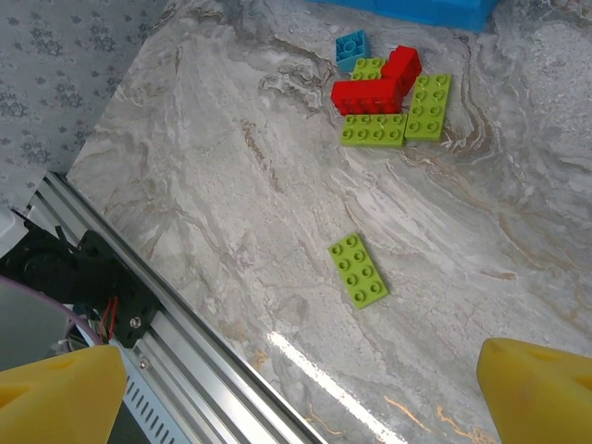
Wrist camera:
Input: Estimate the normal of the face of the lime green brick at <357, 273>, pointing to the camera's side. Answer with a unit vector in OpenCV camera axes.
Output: [-0.46, -0.27, -0.85]
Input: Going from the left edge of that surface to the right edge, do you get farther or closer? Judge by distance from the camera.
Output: closer
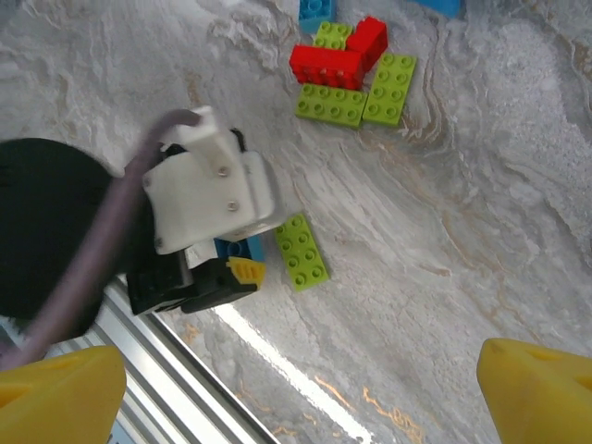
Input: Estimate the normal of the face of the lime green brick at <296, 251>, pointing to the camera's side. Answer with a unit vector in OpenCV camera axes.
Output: [-0.26, -0.18, -0.95]
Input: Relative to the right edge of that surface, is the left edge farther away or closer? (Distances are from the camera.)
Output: farther away
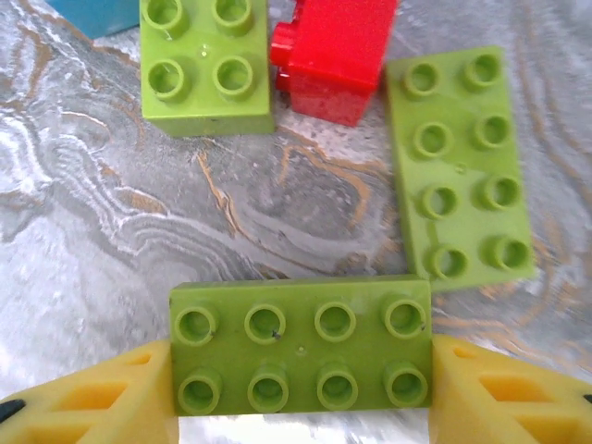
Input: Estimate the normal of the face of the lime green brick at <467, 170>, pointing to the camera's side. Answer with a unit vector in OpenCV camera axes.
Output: [-0.05, 0.00, -1.00]
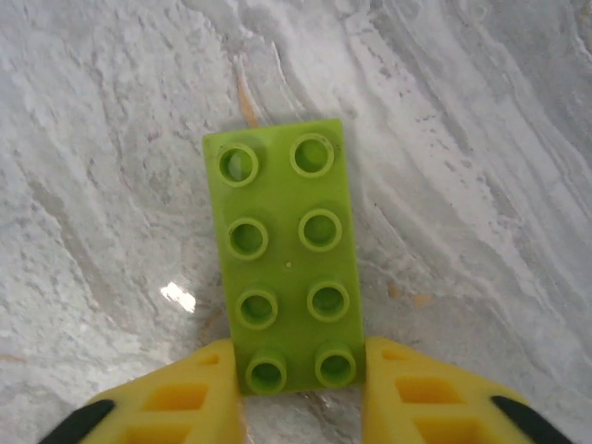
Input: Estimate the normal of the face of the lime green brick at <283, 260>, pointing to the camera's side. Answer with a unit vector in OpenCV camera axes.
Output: [-0.01, 0.11, -0.99]
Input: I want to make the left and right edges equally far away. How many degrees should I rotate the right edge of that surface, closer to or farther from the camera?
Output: turn it farther from the camera by 3°
